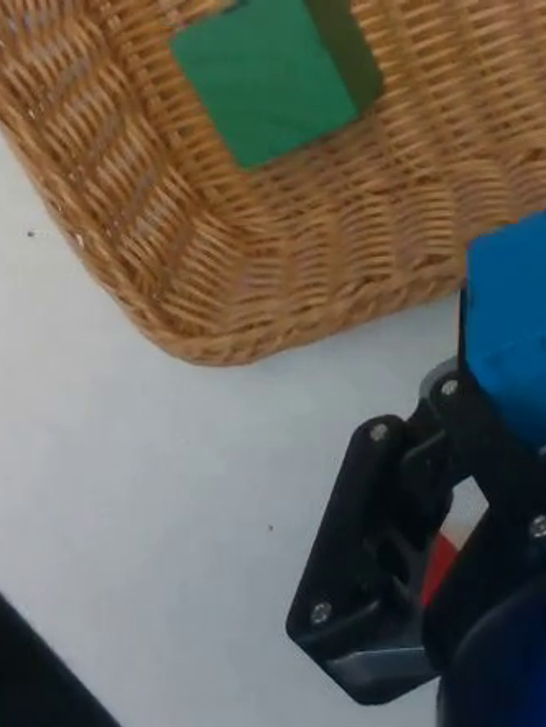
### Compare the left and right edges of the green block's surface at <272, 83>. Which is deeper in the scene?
left

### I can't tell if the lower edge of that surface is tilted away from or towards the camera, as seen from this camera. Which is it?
away

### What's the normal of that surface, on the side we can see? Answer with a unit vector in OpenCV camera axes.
x=-0.30, y=0.48, z=-0.83

